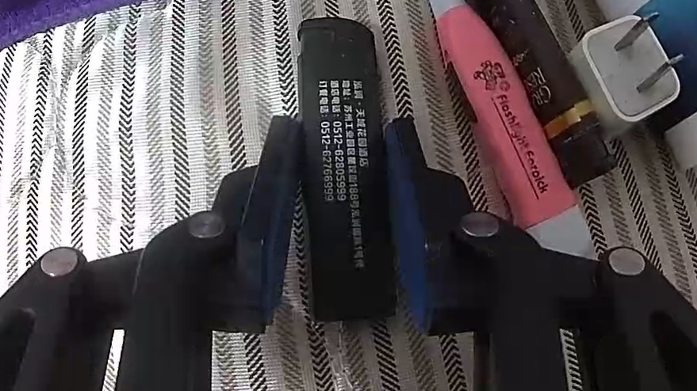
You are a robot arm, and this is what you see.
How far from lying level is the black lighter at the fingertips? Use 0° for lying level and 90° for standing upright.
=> 2°
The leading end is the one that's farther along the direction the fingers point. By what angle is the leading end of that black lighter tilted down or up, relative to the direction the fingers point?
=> 43° up
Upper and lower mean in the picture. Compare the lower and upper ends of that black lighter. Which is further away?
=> the upper end
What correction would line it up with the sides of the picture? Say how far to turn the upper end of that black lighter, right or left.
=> turn it 3° right
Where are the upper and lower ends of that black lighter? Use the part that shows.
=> (x=337, y=16) and (x=354, y=321)
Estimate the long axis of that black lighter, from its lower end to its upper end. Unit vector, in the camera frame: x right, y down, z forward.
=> x=-0.06, y=-0.98, z=0.17
